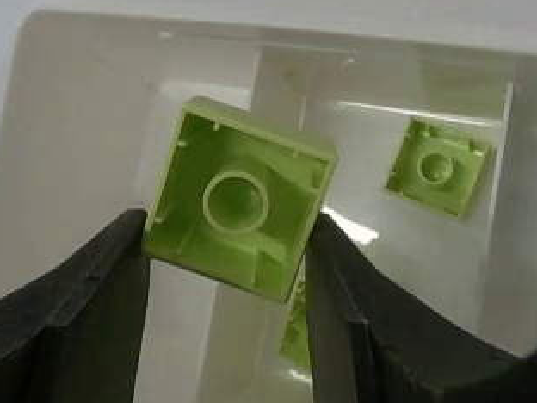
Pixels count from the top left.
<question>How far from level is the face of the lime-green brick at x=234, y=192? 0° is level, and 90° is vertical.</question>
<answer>21°.</answer>
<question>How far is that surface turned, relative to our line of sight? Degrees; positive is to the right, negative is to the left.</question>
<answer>-4</answer>
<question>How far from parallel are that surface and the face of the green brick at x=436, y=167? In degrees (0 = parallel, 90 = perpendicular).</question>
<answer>23°.</answer>
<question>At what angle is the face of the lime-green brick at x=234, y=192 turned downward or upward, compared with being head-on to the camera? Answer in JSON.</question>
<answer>{"direction": "down", "degrees": 6}</answer>
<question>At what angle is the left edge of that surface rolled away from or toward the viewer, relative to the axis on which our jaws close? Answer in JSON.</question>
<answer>{"direction": "away", "degrees": 2}</answer>
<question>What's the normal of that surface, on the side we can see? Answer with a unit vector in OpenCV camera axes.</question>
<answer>x=-0.02, y=0.12, z=-0.99</answer>
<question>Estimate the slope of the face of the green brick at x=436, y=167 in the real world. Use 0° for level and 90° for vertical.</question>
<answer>6°.</answer>
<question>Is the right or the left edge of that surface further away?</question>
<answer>The left edge.</answer>
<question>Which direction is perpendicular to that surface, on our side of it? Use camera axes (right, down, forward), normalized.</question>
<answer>x=-0.40, y=0.00, z=-0.92</answer>
